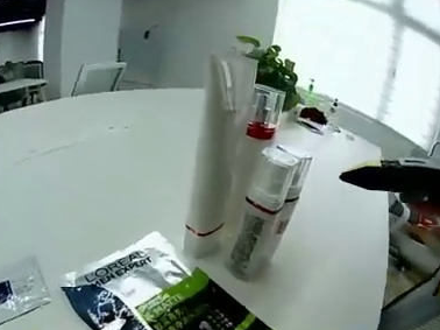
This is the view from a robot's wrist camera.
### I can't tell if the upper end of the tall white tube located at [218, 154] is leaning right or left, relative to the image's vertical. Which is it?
right

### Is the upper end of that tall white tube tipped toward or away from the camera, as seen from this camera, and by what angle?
toward by 22°

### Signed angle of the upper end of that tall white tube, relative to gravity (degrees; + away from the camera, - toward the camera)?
2

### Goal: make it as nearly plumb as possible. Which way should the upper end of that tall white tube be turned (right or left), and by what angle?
0°

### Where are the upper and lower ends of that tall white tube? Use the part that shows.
[237, 51] and [195, 257]

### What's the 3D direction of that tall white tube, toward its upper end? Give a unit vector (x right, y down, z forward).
[0.20, -0.91, -0.35]

